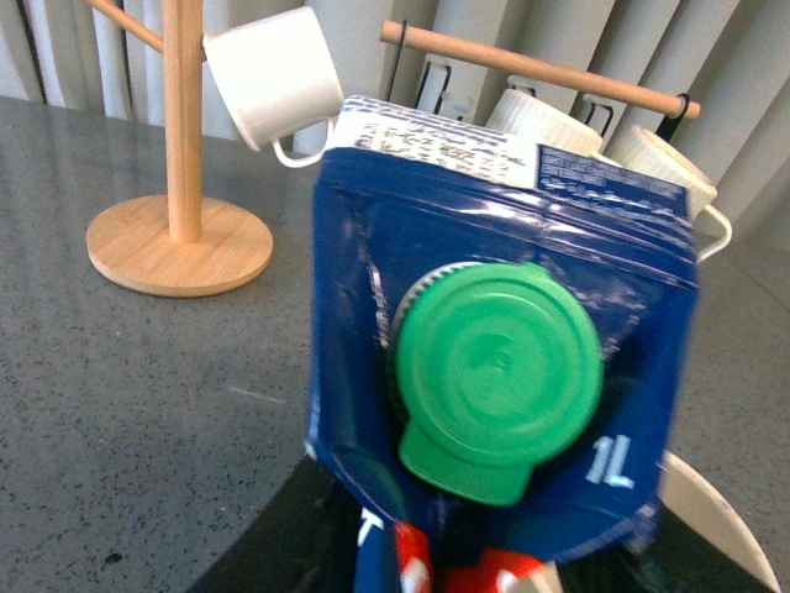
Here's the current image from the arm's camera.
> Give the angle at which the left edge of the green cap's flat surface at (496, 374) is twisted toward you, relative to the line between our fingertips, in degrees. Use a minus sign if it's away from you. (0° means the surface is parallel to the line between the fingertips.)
-4
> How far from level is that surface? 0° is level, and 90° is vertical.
60°
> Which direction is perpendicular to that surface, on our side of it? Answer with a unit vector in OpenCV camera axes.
[-0.05, 0.05, -1.00]
